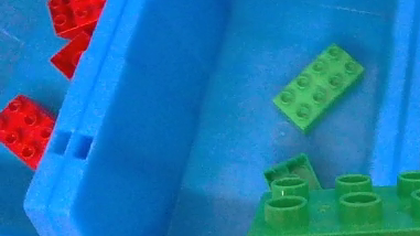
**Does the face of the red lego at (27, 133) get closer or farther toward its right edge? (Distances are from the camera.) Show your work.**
Normal (right, down, forward): (-0.35, -0.25, -0.90)
Result: closer

